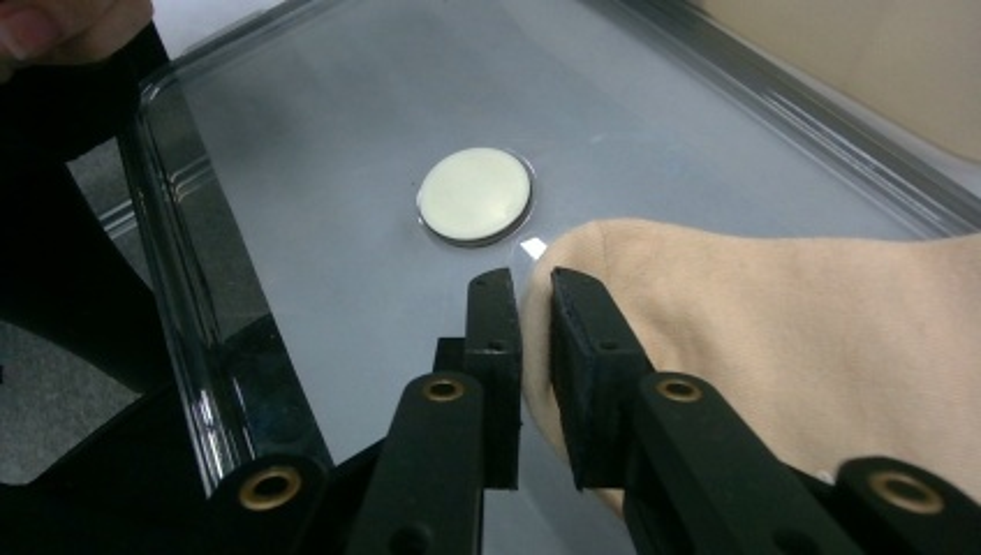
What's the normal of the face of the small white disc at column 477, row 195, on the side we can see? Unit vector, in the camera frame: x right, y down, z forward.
x=-0.17, y=-0.48, z=-0.86
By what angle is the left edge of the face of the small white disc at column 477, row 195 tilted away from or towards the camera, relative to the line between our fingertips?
11 deg away.
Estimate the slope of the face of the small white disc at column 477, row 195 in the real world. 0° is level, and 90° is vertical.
0 deg.
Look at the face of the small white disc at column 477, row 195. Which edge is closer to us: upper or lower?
Lower.
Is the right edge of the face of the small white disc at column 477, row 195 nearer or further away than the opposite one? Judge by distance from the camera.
Nearer.
